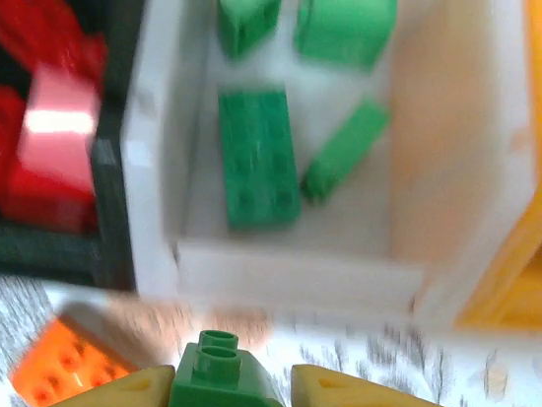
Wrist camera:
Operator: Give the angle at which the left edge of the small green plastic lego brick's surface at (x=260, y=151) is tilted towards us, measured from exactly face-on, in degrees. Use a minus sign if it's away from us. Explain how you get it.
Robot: Normal (right, down, forward): (0.13, -0.26, -0.96)
Result: 6
